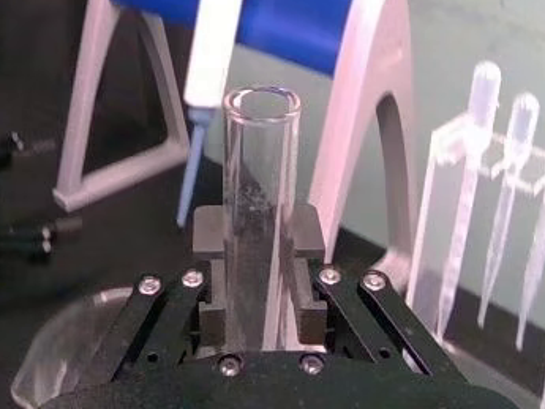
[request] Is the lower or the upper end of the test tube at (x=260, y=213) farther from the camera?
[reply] the lower end
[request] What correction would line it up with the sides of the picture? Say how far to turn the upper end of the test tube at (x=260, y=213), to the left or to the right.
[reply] turn it to the left by 3°
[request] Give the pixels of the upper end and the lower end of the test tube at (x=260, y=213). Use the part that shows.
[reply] (x=266, y=88) and (x=253, y=351)
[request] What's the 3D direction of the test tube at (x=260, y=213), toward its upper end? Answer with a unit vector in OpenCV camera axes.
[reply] x=0.06, y=-0.87, z=-0.49
